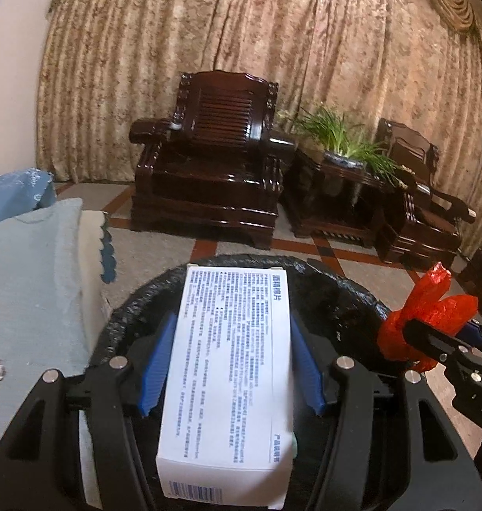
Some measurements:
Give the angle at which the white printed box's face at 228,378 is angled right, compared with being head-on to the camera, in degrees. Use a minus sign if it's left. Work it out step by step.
Normal (right, down, forward): x=0.00, y=-0.68, z=-0.73
Result: -2
